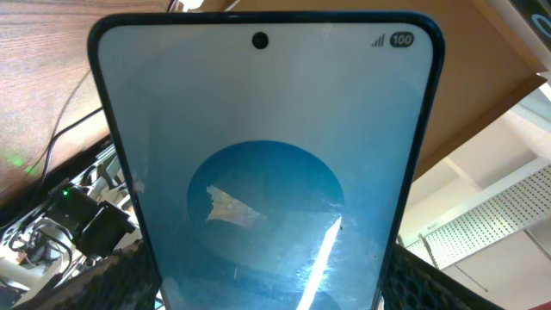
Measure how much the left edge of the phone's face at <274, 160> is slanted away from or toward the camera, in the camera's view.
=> 3 deg away.
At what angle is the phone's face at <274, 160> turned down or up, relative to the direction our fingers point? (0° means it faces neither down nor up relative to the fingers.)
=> 0 deg.
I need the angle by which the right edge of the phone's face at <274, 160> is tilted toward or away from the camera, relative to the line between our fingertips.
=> 2 deg toward.
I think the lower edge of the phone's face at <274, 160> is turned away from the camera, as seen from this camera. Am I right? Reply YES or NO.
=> YES
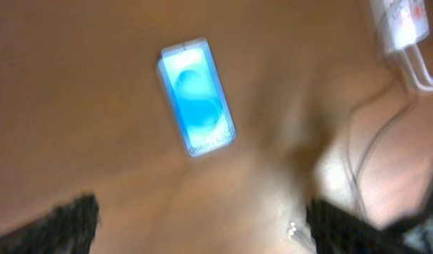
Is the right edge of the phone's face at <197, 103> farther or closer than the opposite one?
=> Farther.
